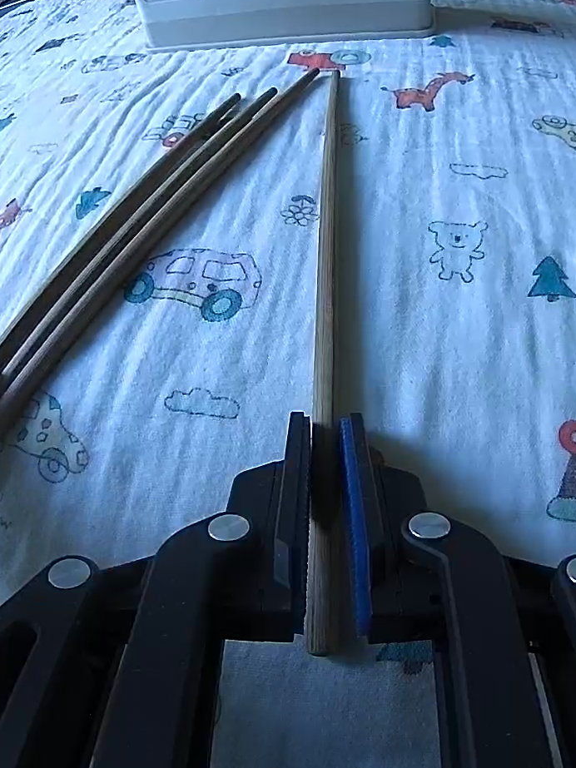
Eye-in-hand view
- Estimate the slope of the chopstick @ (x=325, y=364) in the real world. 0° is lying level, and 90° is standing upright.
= 1°.
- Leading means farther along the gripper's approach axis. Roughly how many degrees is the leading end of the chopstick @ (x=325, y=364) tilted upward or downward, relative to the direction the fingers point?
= Up by 38°.
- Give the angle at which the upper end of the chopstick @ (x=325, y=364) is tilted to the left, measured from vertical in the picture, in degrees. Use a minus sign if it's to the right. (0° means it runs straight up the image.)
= -1
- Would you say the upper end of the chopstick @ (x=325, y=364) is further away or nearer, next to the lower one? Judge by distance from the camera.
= Further away.
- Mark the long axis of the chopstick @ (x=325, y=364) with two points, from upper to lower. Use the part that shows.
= (x=329, y=71) and (x=319, y=655)
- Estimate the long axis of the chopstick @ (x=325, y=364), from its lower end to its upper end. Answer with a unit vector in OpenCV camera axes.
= [0.05, -0.88, 0.47]
